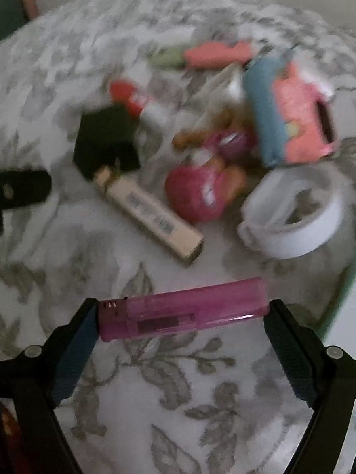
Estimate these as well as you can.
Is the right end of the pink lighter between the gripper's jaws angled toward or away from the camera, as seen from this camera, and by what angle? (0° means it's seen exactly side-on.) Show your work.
Ends: right (267, 293); left (97, 324)
Axis, left to right (right, down, forward): (0.98, -0.15, 0.11)
Result: 5° away from the camera
